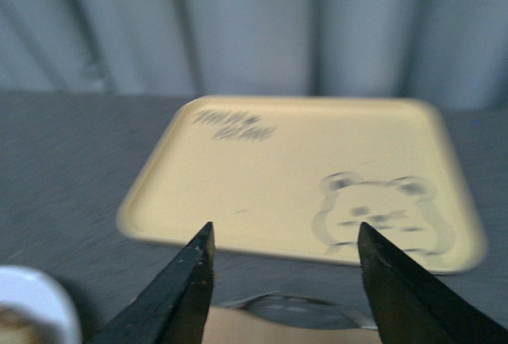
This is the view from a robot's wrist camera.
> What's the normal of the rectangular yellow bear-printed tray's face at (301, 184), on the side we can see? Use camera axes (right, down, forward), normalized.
x=-0.13, y=-0.71, z=-0.69
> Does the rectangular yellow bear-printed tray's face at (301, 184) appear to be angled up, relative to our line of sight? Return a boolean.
true
